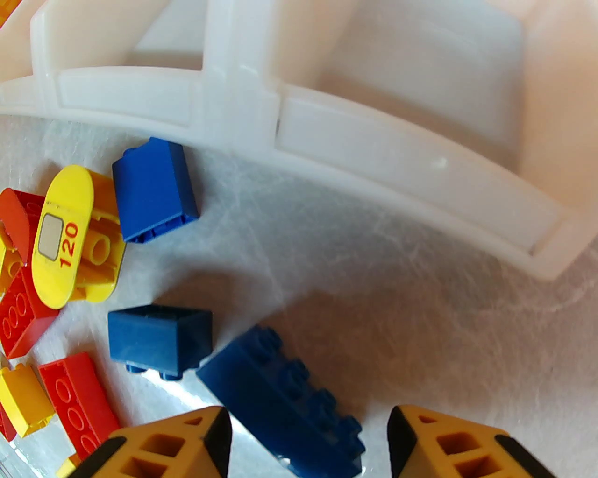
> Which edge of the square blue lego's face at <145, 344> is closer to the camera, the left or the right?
the right edge
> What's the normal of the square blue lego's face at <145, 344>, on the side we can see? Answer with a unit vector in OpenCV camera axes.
[-0.09, -0.11, -0.99]
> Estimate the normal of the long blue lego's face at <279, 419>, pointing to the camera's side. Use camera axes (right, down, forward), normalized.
[-0.06, -0.13, -0.99]
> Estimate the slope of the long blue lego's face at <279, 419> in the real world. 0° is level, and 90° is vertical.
4 degrees
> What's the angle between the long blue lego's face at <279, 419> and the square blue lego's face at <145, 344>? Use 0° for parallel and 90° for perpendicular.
2 degrees
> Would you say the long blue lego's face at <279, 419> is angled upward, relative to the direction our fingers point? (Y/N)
Y
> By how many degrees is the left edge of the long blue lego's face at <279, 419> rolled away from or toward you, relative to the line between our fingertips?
3 degrees away from me
